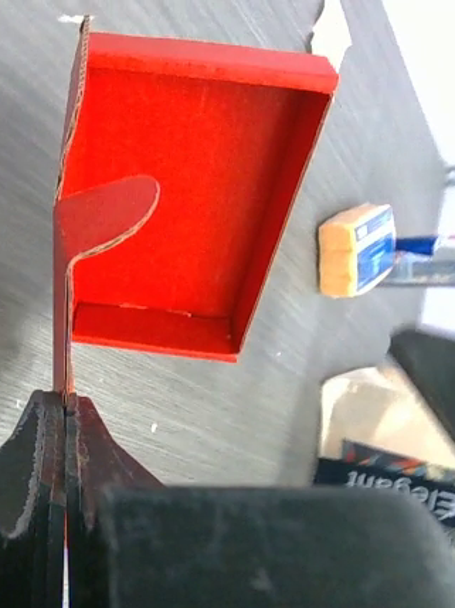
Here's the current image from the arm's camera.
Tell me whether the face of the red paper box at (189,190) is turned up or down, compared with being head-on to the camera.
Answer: Down.
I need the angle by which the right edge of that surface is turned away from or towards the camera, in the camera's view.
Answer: Away by 2 degrees.
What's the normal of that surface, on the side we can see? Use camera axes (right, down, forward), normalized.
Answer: [0.06, 0.68, -0.73]
